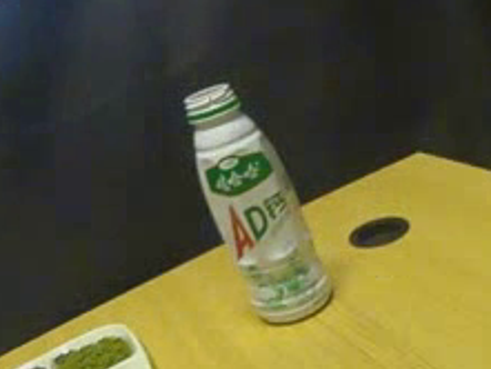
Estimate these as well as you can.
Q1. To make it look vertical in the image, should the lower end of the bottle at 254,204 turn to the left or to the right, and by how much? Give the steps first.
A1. Ends: lower 304,319; upper 202,90
Result: Turn it 24° left.

